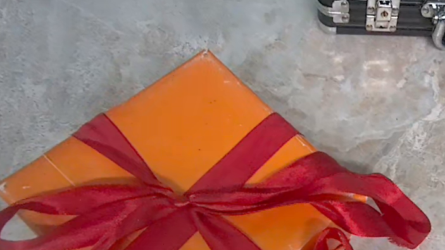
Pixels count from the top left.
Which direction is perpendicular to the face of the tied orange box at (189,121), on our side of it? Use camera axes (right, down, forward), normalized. [-0.20, -0.56, -0.81]
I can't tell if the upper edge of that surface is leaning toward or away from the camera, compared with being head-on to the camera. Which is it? Away.
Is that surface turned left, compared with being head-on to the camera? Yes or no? Yes.
